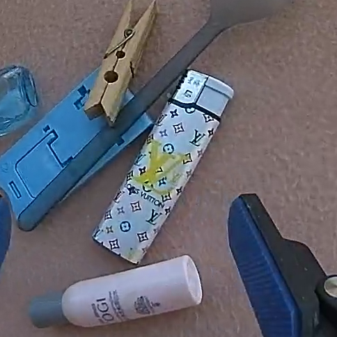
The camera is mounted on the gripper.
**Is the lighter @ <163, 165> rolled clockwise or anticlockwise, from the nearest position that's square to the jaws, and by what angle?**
29° clockwise

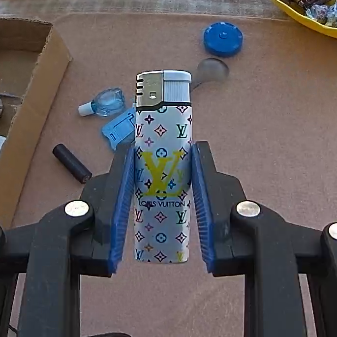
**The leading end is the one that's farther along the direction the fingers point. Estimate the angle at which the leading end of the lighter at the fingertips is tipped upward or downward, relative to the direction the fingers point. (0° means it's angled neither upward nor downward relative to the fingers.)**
65° upward

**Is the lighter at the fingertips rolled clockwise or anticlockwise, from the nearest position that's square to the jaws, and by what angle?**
1° clockwise

